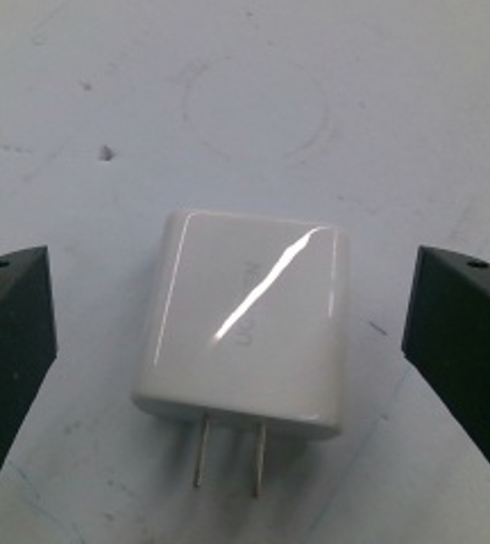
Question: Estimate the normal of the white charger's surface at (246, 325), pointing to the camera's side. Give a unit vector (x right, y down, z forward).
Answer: (0.08, -0.42, -0.90)

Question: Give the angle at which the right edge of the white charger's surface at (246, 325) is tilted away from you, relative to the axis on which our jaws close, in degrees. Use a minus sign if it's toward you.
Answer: -2

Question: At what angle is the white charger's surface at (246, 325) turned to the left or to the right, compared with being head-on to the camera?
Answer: 5 degrees to the right

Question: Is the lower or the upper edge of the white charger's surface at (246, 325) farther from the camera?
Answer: the upper edge

